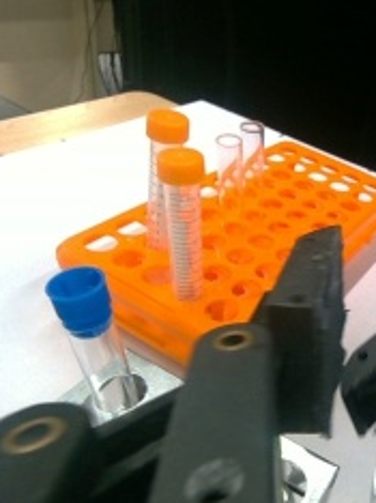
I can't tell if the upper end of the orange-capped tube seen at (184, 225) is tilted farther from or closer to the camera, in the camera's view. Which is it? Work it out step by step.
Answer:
Ends: upper (180, 149); lower (188, 300)
Axis, lower to upper (right, down, forward): [-0.04, -0.80, -0.60]
Result: Closer
